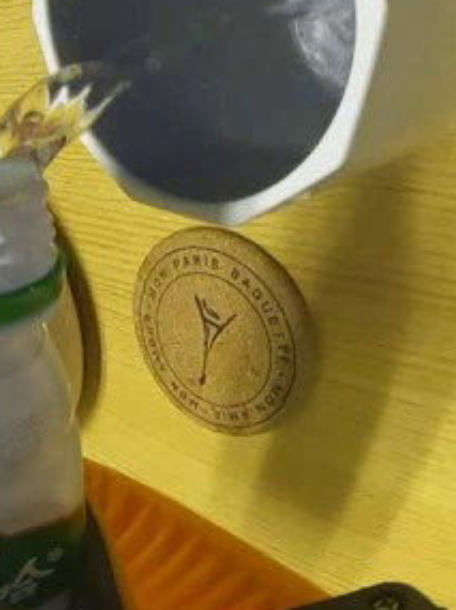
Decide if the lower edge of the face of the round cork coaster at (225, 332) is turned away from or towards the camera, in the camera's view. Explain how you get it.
Normal (right, down, forward): x=-0.65, y=0.30, z=-0.70
Result: Away.
